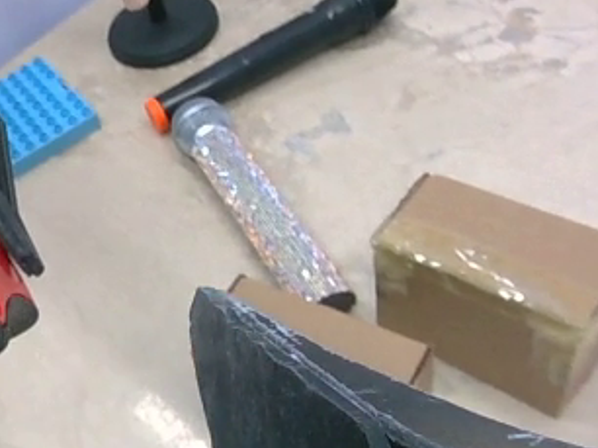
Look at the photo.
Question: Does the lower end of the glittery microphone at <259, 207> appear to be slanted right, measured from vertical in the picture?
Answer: yes

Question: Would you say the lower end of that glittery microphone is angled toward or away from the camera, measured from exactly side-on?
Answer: toward

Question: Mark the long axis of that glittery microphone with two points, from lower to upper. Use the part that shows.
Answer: <337, 317> and <184, 104>

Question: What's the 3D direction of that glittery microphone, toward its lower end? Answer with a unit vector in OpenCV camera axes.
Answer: [0.47, 0.67, -0.58]

